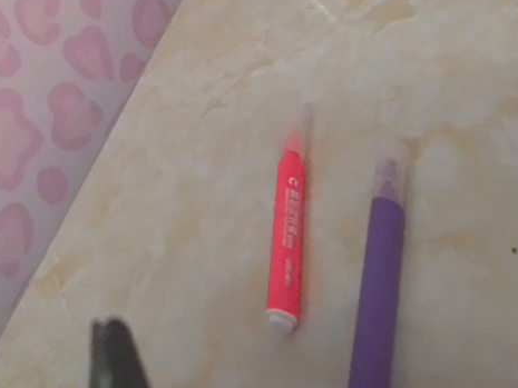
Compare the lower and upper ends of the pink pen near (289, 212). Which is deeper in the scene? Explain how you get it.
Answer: Ends: lower (280, 329); upper (298, 102)
Axis, upper to lower (right, down, forward): x=-0.13, y=0.76, z=-0.64
Result: the upper end
